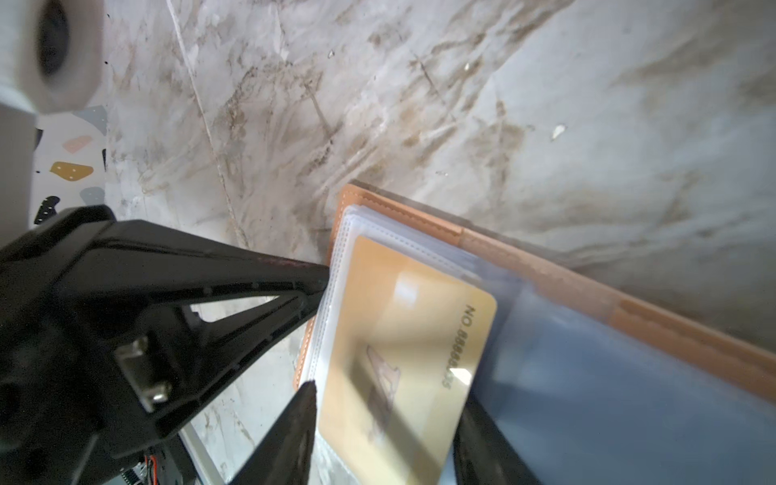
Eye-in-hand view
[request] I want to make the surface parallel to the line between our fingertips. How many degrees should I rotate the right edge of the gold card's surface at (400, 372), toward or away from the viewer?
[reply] turn it away from the viewer by 35°
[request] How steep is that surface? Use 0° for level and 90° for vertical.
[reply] 2°
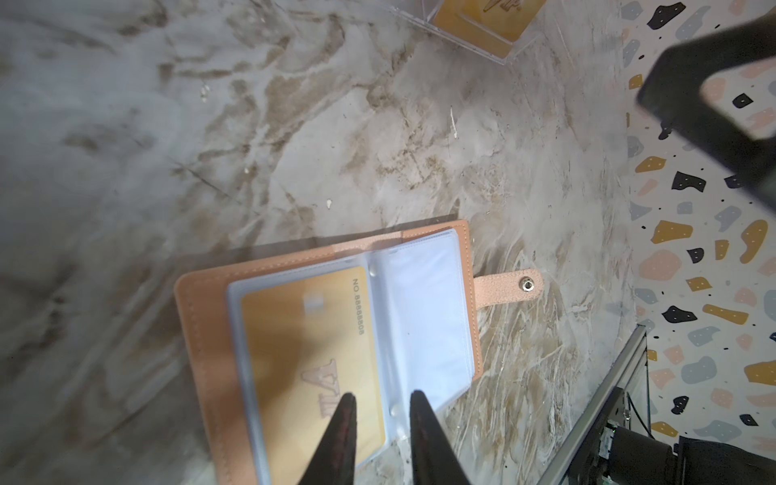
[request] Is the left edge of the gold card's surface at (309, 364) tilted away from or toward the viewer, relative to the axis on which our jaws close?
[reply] toward
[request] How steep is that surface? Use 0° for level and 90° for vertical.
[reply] 1°
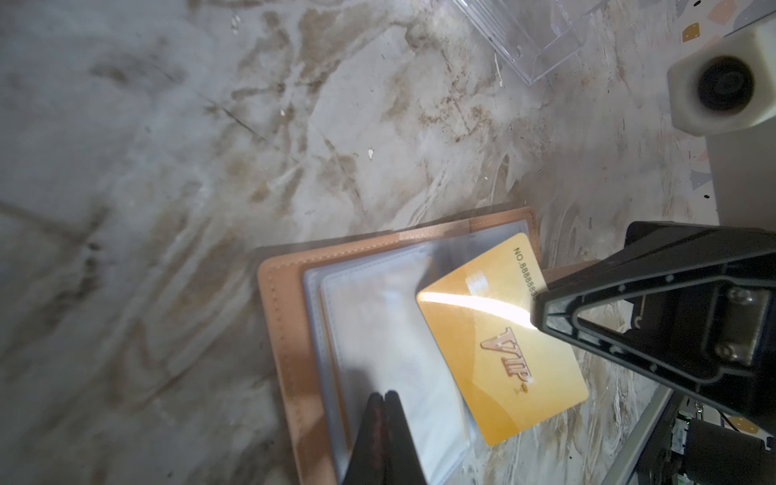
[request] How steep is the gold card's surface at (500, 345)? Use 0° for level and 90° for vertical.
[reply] 33°
